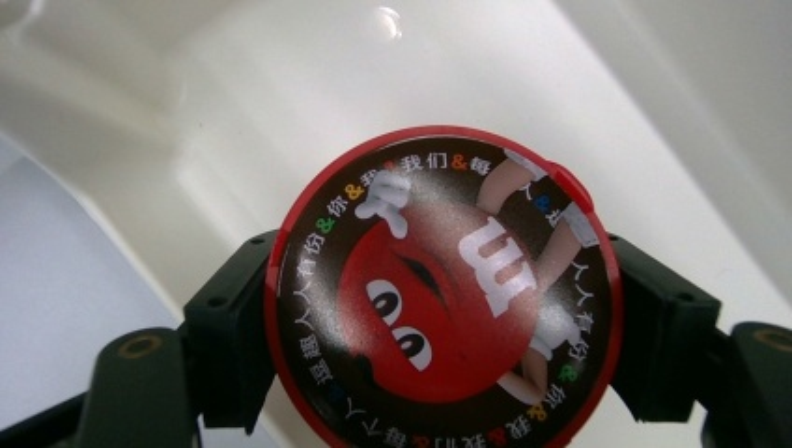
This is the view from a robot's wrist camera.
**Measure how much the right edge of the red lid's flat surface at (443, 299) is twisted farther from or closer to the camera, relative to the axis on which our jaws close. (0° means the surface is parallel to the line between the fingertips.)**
3 degrees closer

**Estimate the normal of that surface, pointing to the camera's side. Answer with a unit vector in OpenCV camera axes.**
x=-0.04, y=-0.04, z=-1.00

